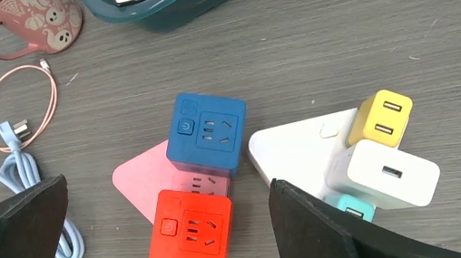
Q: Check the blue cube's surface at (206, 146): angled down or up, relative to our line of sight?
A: up
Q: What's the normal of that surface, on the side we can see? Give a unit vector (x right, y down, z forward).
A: (0.00, -0.24, -0.97)
